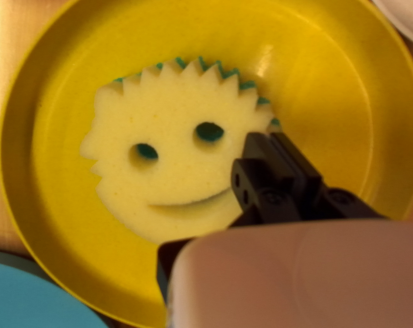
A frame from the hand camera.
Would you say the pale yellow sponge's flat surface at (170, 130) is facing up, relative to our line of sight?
No.
